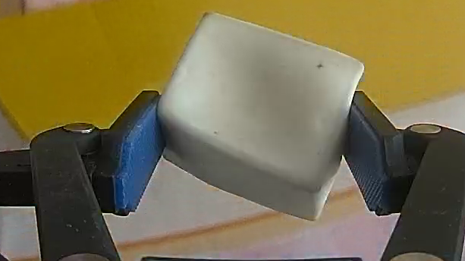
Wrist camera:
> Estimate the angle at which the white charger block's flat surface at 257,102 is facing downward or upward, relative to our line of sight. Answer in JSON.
{"direction": "up", "degrees": 25}
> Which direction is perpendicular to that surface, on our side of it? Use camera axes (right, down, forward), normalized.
[-0.16, -0.38, -0.91]
